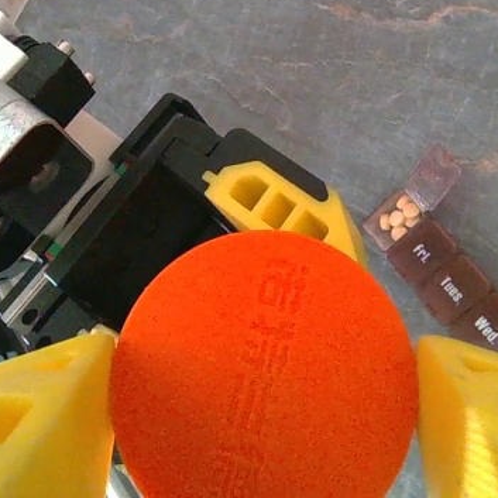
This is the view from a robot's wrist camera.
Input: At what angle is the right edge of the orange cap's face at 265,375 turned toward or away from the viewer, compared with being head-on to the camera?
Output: away by 3°
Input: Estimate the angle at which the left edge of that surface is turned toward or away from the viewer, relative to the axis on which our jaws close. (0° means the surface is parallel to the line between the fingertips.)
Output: toward by 4°
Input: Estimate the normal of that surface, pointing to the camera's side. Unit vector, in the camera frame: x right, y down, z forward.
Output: x=0.03, y=-0.13, z=-0.99
